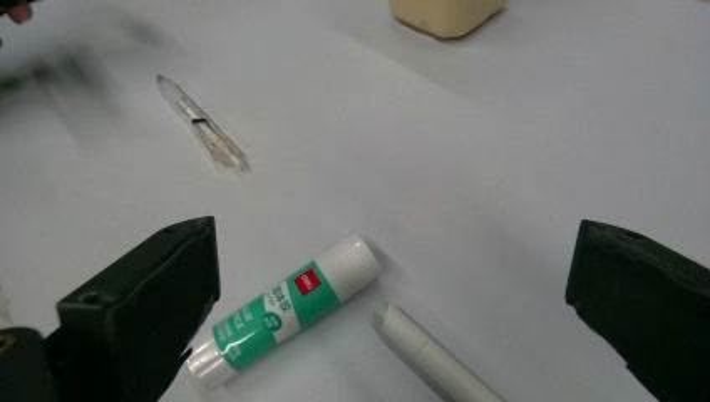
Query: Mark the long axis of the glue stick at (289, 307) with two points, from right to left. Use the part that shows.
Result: (373, 250) and (191, 373)
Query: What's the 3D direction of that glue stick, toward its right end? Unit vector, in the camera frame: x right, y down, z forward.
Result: (0.82, -0.53, 0.21)
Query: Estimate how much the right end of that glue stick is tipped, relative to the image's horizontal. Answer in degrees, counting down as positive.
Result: -34
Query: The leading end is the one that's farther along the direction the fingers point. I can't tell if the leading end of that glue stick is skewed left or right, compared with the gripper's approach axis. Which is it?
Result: right
